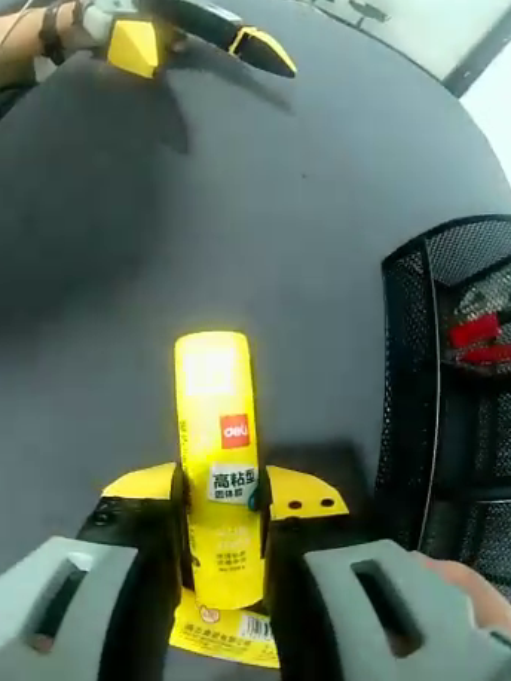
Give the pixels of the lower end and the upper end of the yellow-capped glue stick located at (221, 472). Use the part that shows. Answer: (233, 609) and (211, 332)
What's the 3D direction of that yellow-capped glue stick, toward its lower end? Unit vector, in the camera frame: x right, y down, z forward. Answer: [0.10, 0.96, -0.27]
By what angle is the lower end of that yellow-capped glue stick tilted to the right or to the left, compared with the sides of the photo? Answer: 4° to the right
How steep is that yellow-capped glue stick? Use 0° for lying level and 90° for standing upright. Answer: 3°
